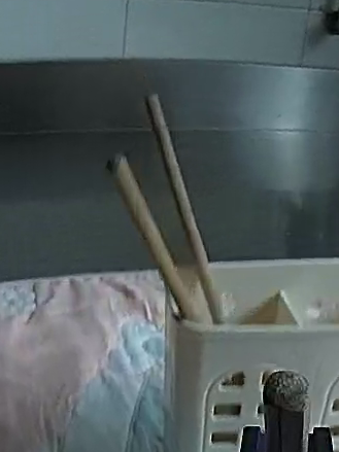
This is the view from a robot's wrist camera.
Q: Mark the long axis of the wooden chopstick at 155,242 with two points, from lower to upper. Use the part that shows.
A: 198,327 and 113,157
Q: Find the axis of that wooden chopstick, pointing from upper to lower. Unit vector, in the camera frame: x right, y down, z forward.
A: (0.34, 0.72, 0.60)
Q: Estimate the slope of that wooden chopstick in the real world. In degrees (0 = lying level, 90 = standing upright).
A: 62°
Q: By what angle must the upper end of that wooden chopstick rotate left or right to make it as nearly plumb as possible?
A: Turn it right by 24°
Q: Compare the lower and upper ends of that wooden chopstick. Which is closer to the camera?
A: Upper
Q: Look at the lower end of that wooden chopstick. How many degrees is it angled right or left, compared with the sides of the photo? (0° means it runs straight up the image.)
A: Right by 26°
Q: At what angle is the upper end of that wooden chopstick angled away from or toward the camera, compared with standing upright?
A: Toward by 16°
